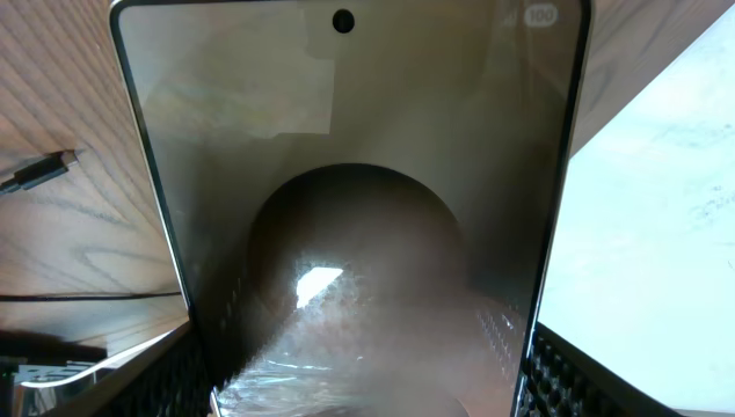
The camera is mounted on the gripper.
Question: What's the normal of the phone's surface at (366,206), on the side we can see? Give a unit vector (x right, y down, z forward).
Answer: (-0.03, 0.36, -0.93)

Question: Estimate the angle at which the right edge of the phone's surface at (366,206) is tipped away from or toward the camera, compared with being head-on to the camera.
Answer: toward by 2°

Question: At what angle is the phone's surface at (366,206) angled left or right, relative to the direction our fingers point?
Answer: left by 1°

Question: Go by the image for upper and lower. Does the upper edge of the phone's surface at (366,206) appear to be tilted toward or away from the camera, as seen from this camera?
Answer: toward

